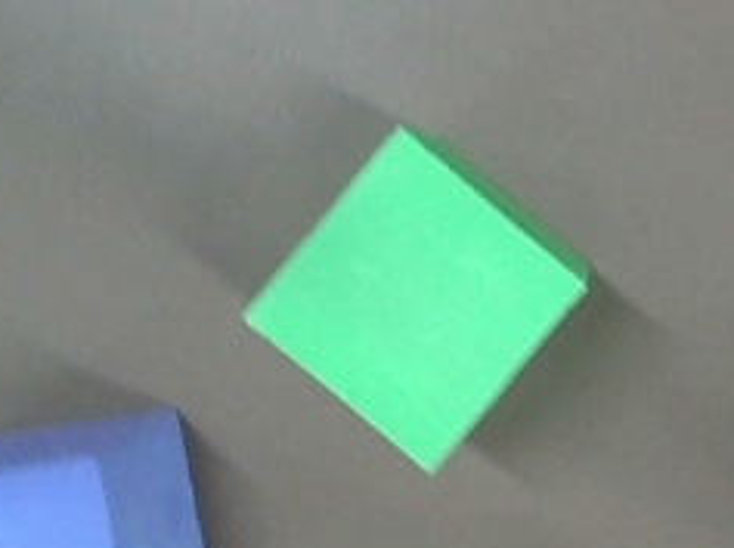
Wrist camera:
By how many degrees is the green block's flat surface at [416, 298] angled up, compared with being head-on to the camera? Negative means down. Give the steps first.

Normal (right, down, forward): (-0.18, 0.08, -0.98)
Result: -6

